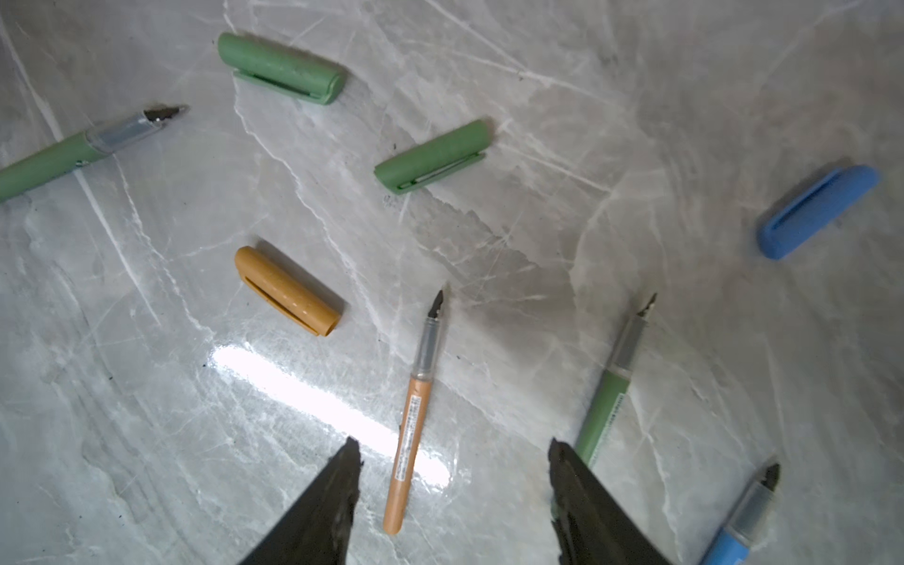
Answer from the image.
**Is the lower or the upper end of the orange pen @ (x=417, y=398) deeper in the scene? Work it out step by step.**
Ends: lower (x=389, y=534); upper (x=439, y=289)
Axis, upper to lower (right, down, forward): [-0.22, 0.97, 0.08]
Result: lower

